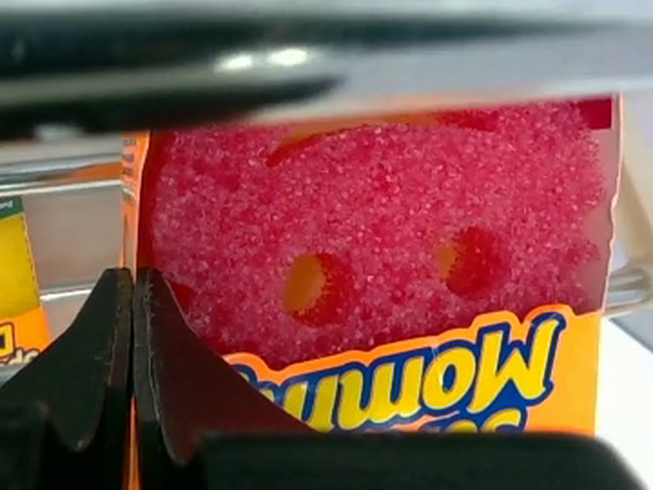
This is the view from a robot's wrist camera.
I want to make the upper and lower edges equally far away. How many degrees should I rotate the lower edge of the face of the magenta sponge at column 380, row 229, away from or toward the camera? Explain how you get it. Normal (right, down, forward): (0.40, 0.12, -0.91)
Result: turn it toward the camera by 7 degrees
